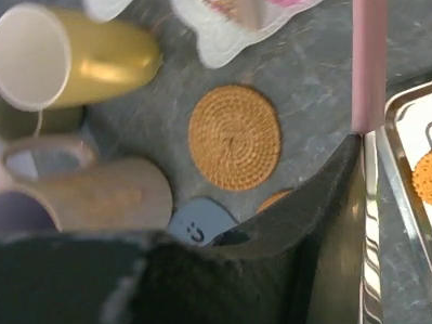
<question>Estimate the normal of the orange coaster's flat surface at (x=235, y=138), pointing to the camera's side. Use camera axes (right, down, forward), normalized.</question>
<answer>(-0.60, 0.20, -0.78)</answer>
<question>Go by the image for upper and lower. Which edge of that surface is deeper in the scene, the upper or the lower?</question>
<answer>the lower edge</answer>
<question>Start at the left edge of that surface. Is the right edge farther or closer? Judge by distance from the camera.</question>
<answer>closer</answer>
